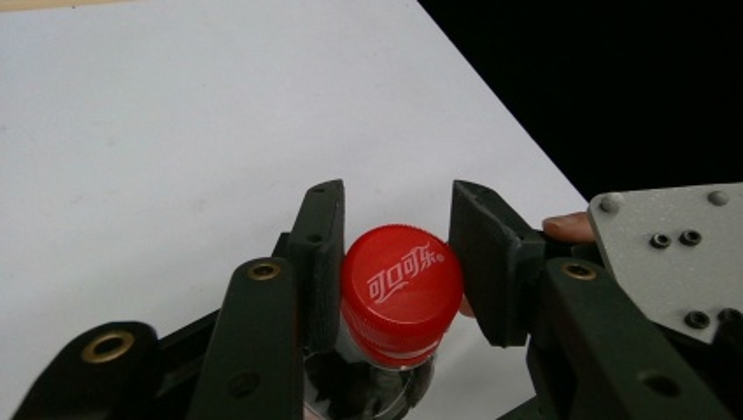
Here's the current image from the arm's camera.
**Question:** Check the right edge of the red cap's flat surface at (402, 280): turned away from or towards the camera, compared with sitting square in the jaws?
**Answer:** away from the camera

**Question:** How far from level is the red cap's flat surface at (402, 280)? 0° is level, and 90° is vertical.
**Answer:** 16°

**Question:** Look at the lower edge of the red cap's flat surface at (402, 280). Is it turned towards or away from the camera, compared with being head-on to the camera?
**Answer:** towards the camera

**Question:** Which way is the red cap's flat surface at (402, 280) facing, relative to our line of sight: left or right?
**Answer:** right

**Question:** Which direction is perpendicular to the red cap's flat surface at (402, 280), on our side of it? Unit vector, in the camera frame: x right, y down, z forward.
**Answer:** [0.14, -0.57, -0.81]

